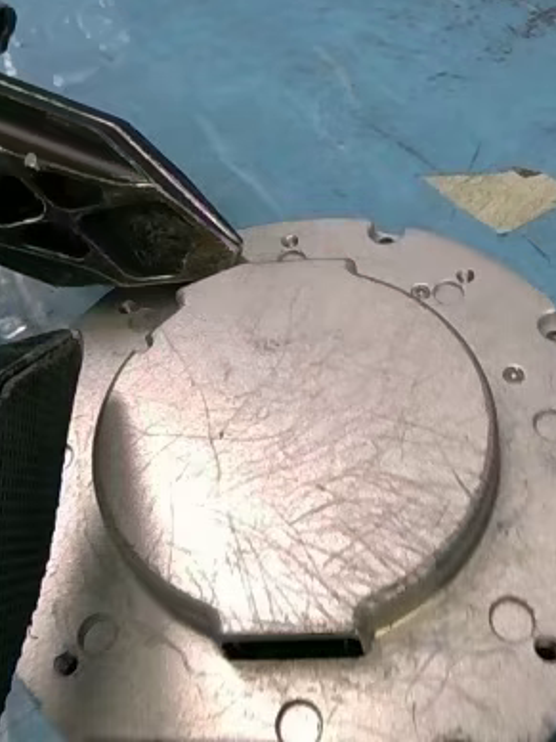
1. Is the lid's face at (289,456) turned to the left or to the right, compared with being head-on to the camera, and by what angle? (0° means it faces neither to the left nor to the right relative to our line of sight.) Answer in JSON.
{"direction": "left", "degrees": 10}
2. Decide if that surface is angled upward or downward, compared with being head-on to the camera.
up
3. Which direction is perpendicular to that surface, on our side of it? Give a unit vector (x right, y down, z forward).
[-0.16, -0.58, -0.80]
